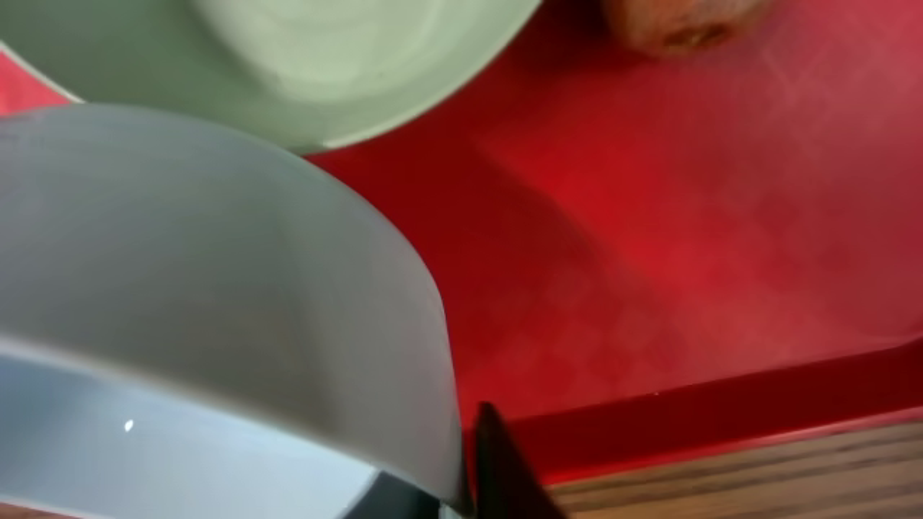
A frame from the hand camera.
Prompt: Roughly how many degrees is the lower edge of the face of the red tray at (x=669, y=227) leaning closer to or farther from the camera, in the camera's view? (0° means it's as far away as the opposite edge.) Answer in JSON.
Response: {"direction": "farther", "degrees": 11}

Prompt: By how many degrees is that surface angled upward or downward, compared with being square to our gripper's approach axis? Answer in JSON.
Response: {"direction": "up", "degrees": 12}

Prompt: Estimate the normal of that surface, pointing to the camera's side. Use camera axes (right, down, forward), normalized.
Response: [-0.01, 0.24, -0.97]

